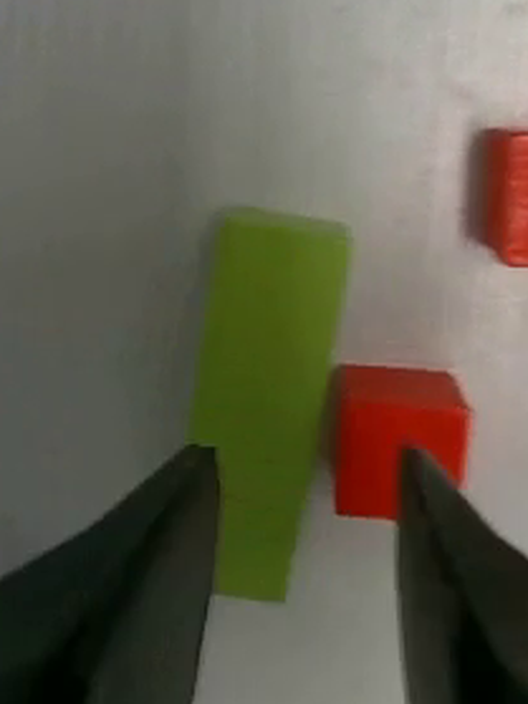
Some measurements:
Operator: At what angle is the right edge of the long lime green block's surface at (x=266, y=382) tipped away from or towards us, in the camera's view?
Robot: towards us by 3°
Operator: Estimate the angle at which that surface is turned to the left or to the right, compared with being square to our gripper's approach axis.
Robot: to the right by 2°
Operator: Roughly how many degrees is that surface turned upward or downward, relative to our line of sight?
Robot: downward by 15°
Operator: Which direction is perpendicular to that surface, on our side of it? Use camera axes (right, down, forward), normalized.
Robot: (-0.06, 0.23, -0.97)
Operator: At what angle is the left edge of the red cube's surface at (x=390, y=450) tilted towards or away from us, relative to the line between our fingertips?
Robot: towards us by 4°
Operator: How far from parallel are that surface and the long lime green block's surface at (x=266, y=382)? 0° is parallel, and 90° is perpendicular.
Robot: 2°
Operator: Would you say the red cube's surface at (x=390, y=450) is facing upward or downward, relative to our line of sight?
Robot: downward
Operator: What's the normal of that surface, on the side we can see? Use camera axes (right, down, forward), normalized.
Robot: (-0.01, 0.24, -0.97)
